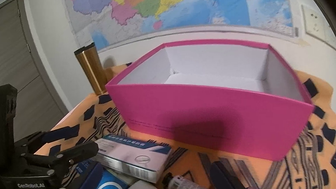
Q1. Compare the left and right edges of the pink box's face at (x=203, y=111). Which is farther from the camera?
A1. left

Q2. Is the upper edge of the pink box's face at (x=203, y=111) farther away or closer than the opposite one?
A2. closer

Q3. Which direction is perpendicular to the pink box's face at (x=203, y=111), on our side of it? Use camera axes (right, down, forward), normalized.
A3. [-0.41, 0.57, -0.72]

